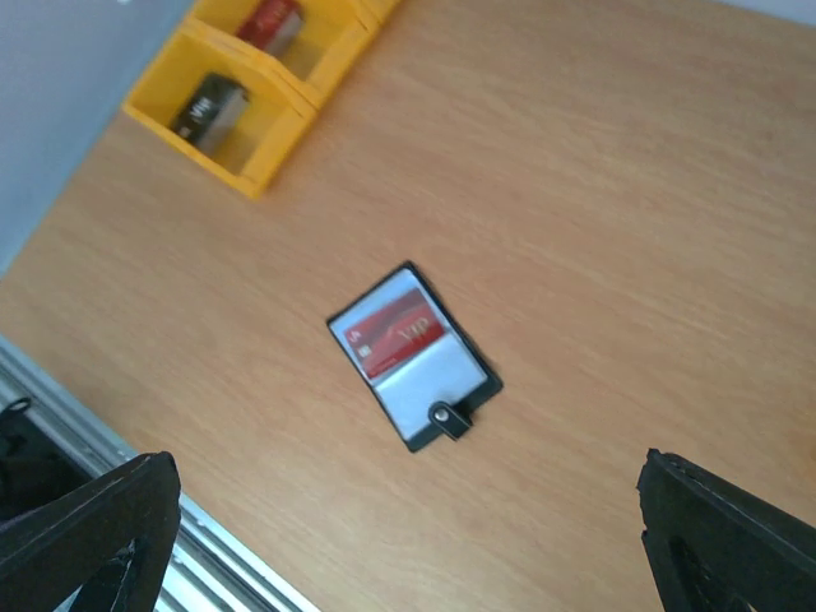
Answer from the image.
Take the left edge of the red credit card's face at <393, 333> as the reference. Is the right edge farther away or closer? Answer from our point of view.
Closer.
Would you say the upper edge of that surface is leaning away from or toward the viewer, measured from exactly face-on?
Away.
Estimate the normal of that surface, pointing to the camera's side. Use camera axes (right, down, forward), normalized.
x=-0.20, y=-0.19, z=-0.96
